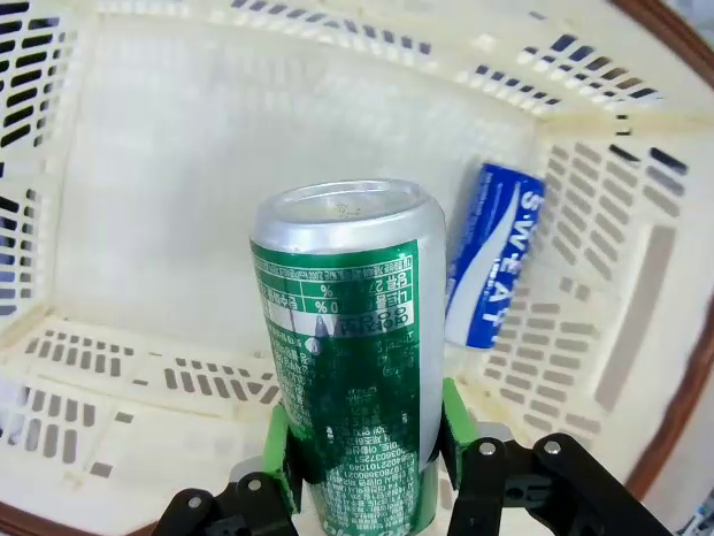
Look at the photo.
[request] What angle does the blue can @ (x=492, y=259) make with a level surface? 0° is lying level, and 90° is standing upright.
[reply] 1°
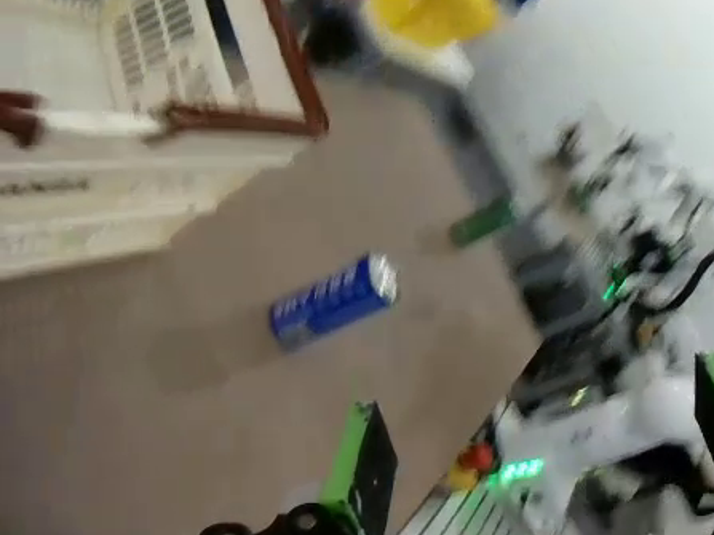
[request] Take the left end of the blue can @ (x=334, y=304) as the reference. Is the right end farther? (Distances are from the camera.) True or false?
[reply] false
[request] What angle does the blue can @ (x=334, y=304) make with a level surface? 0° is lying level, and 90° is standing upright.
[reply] 87°
